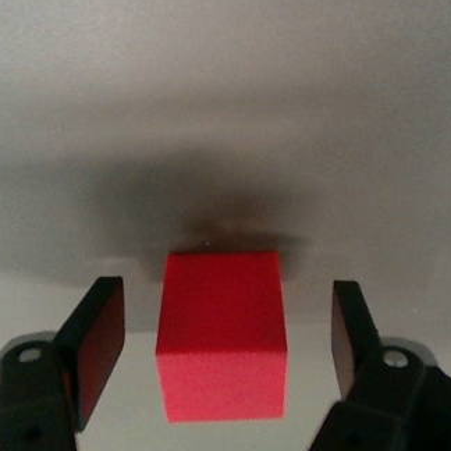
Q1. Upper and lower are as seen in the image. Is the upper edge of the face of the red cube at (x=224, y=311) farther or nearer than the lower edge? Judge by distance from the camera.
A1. farther

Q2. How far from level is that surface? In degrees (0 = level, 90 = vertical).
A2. 86°

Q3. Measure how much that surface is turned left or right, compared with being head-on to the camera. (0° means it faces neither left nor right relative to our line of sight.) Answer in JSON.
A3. {"direction": "left", "degrees": 4}

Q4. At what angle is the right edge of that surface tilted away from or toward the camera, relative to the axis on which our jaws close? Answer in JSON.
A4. {"direction": "away", "degrees": 1}

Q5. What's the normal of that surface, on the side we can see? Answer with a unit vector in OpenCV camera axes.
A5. (-0.05, -0.65, -0.76)

